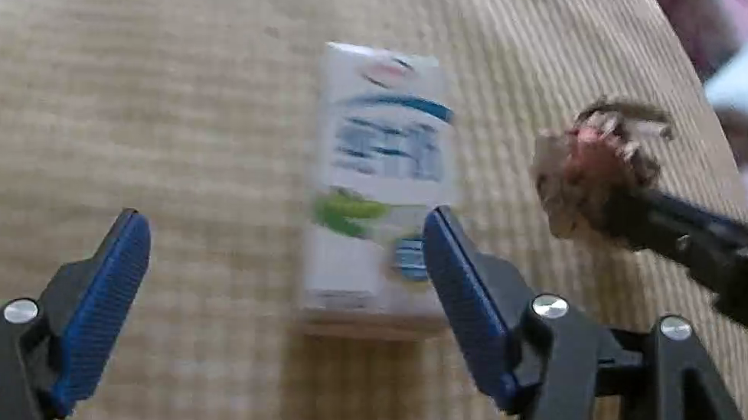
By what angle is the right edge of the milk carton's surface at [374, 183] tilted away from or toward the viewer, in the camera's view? Away by 16°
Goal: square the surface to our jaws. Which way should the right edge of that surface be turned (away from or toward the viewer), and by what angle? Turn it toward the viewer by 5°
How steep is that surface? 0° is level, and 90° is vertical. 3°
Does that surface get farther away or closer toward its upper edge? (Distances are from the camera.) Farther away
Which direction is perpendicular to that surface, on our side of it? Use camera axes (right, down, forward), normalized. (0.25, -0.39, -0.88)
